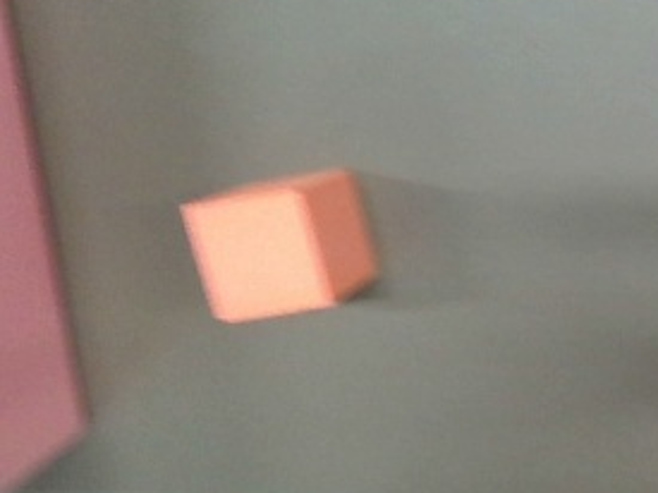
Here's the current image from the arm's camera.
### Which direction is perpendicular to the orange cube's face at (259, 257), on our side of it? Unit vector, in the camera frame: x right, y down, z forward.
[-0.38, 0.24, -0.89]

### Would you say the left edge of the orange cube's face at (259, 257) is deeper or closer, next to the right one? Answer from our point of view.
deeper

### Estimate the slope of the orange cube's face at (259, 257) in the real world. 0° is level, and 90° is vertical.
2°

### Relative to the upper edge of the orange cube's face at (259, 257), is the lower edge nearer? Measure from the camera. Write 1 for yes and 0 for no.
0

